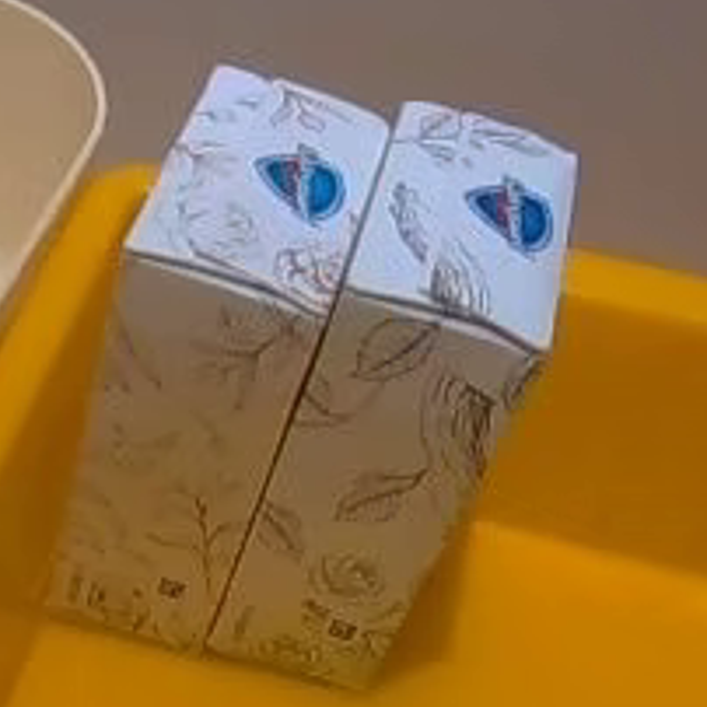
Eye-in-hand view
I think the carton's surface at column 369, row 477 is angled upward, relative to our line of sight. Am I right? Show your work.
Normal (right, down, forward): x=-0.15, y=0.59, z=-0.79
Result: No
